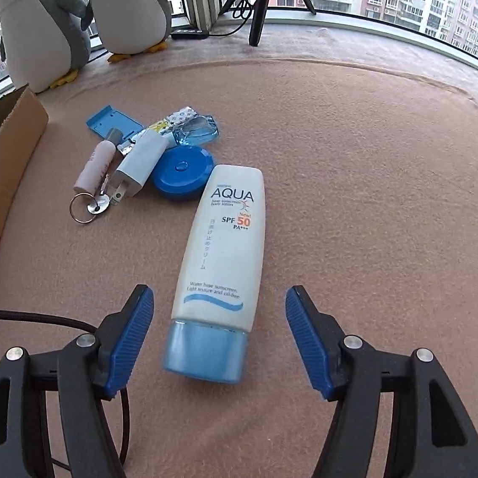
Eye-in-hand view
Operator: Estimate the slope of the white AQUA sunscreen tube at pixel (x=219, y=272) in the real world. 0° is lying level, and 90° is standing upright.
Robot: 3°
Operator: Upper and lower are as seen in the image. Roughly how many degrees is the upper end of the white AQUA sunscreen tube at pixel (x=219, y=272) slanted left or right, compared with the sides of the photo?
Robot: right by 10°
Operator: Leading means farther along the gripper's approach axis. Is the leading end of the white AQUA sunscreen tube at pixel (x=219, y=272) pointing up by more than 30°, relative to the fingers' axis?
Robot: yes
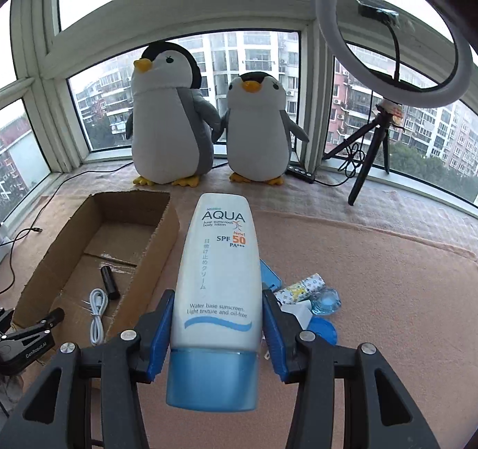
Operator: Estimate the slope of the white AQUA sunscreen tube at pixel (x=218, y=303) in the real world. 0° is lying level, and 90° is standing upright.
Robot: 6°
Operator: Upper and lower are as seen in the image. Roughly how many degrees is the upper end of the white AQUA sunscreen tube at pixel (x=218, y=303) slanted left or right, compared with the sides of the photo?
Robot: right by 4°
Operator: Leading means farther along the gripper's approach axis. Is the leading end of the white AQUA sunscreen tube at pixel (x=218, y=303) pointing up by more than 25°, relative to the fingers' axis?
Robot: yes
